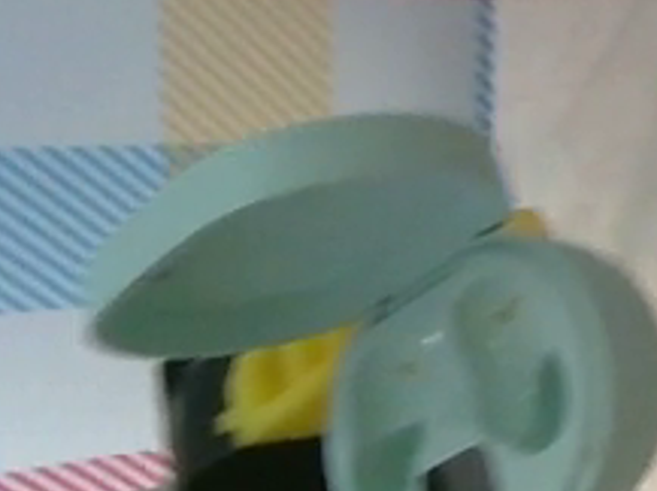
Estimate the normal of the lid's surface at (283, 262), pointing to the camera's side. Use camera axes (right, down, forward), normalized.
[0.17, 0.91, -0.36]

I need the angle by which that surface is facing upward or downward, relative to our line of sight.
Down by 69 deg

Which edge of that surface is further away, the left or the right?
Right

